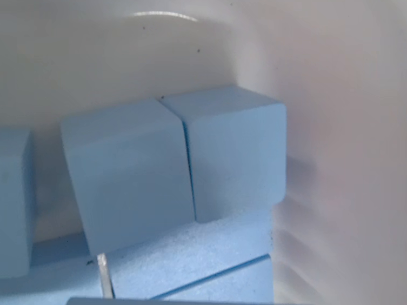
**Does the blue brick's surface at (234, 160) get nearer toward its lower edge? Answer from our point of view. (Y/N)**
N

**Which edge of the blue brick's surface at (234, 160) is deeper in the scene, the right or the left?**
right

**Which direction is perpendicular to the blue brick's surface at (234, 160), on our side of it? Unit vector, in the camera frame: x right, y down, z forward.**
x=0.31, y=0.38, z=-0.87

